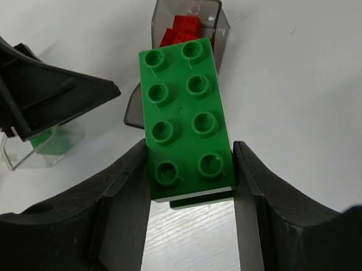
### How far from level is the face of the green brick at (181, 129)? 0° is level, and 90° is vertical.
13 degrees

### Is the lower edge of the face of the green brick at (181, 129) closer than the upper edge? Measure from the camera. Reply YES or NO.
YES

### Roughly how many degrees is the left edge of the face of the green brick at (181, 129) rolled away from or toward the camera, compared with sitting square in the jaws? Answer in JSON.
{"direction": "away", "degrees": 6}

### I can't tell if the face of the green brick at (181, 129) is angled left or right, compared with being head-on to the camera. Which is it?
left

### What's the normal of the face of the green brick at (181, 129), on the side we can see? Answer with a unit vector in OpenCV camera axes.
(-0.19, -0.27, -0.94)

